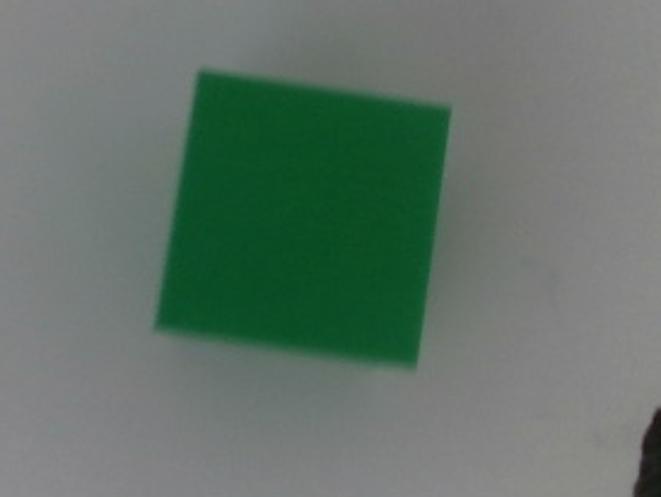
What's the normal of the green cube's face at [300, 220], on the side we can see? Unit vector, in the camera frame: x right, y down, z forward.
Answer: (0.11, -0.06, -0.99)
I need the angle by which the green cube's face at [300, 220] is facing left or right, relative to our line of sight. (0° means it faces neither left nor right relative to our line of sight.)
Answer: Right by 5 deg
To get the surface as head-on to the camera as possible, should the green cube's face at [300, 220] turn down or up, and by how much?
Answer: Turn it down by 5 deg
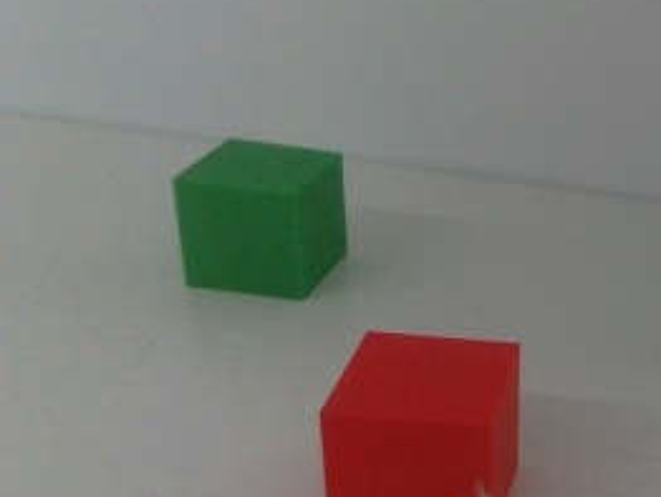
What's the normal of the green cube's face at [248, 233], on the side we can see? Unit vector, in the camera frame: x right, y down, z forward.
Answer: (-0.32, 0.43, -0.84)
